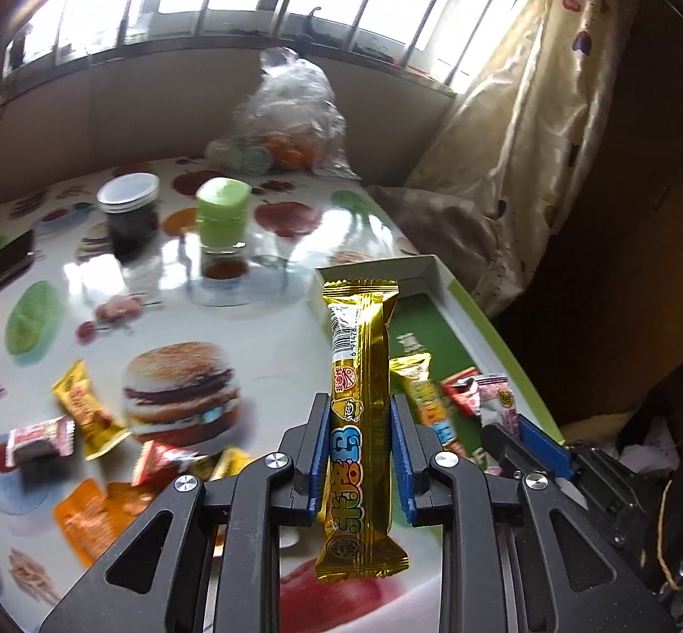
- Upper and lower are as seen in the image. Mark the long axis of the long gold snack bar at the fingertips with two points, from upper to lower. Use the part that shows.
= (361, 280) and (359, 582)
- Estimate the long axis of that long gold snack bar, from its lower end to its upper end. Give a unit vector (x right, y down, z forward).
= x=0.03, y=-0.88, z=0.47
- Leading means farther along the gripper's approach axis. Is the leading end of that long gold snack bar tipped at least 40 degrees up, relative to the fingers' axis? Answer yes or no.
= Yes.
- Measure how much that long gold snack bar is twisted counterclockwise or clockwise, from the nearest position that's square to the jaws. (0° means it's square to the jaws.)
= Clockwise by 1 degree.
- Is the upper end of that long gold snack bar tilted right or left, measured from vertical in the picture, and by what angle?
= 0 degrees.
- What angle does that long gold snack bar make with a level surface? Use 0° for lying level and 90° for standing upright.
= 12 degrees.
